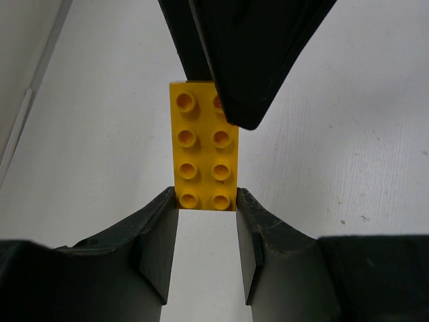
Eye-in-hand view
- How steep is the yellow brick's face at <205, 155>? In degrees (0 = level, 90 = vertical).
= 33°
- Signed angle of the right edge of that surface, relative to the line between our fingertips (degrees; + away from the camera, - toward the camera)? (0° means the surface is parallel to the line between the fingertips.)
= -3
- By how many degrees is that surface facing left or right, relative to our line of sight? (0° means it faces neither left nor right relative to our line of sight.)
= left by 6°
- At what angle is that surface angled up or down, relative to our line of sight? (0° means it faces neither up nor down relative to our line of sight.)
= down by 19°
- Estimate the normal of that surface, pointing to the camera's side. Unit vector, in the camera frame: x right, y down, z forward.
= x=-0.06, y=0.34, z=-0.94
